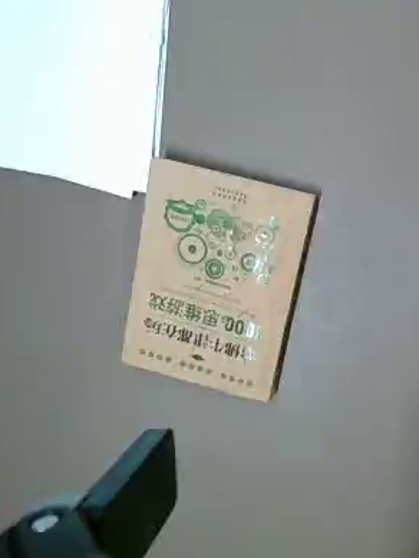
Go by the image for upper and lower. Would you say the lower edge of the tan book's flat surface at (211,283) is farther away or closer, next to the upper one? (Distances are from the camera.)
Farther away
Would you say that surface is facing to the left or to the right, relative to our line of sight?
To the left
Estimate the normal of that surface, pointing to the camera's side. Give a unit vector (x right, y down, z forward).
[-0.40, 0.24, -0.88]
